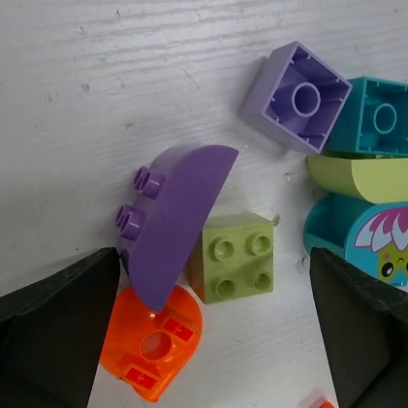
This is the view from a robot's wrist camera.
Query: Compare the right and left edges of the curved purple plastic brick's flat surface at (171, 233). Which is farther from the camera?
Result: Right
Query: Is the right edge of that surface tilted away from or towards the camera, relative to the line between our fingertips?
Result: Away
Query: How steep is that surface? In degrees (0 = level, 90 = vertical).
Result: 7°
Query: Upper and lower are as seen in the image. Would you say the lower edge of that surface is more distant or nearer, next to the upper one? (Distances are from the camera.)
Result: More distant
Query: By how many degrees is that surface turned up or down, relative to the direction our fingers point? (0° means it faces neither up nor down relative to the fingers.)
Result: 35° up
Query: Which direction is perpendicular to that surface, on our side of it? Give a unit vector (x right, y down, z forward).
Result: x=0.23, y=0.24, z=-0.94
